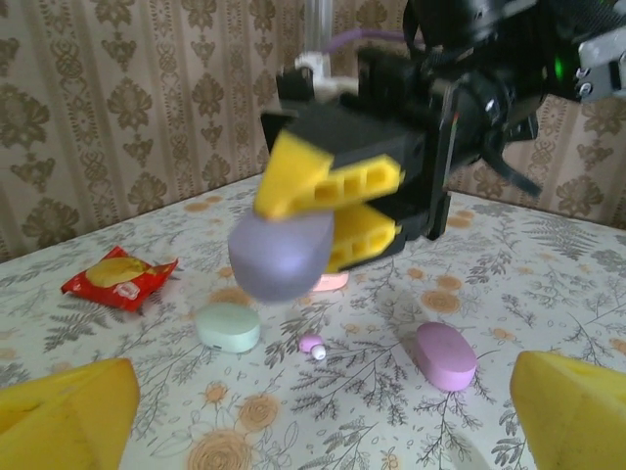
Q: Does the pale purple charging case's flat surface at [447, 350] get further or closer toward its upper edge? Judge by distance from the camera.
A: further
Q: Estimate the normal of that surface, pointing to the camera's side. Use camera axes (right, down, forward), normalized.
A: [-0.01, -0.88, -0.48]
